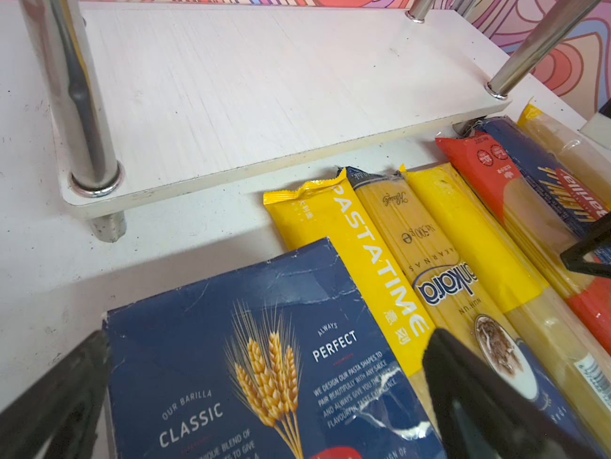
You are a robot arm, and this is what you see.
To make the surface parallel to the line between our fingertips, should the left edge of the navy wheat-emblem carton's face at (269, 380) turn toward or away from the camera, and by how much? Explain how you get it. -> Normal (right, down, forward): x=0.31, y=-0.51, z=-0.80
Line between the fingertips: x=0.99, y=-0.02, z=0.12
Result: turn it away from the camera by 12°
